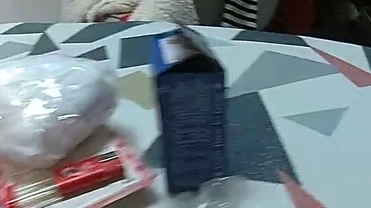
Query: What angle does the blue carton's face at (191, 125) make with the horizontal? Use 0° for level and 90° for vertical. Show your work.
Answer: Normal (right, down, forward): (0.06, 0.44, -0.89)
Up: (-0.05, -0.88, -0.47)
Result: 88°
